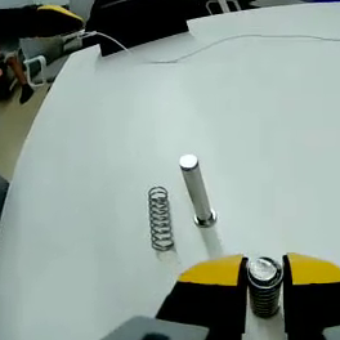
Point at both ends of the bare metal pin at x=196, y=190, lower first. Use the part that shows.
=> x=208, y=226 and x=186, y=154
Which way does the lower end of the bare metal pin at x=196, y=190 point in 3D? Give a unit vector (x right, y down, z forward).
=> (0.24, 0.72, 0.65)
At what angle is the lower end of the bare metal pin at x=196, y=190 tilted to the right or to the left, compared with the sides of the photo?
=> 17° right
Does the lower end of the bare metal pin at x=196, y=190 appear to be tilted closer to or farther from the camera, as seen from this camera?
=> farther
